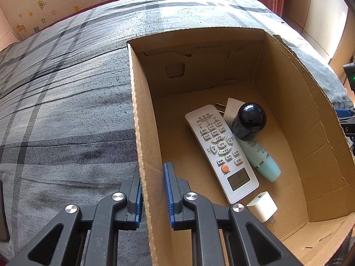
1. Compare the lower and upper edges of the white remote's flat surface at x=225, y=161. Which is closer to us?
The lower edge.
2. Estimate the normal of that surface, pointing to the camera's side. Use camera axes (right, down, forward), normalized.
x=0.02, y=-0.38, z=-0.92
